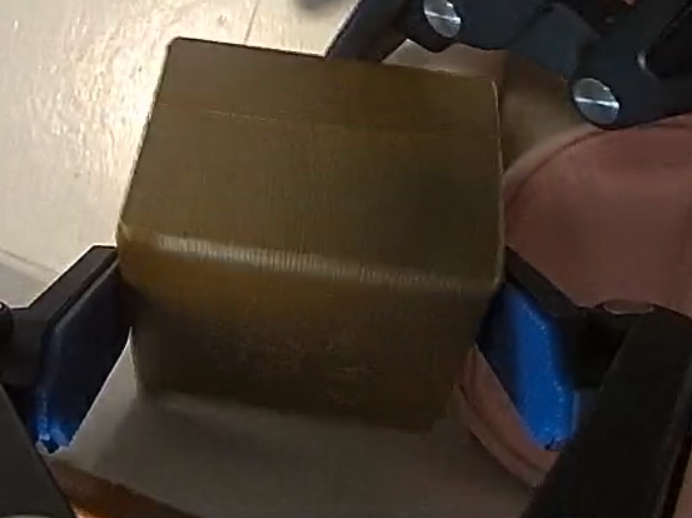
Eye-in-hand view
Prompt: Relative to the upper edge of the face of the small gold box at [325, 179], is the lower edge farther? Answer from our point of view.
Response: No.

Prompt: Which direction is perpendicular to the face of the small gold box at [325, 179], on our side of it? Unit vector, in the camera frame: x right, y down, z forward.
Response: x=0.05, y=-0.50, z=-0.87

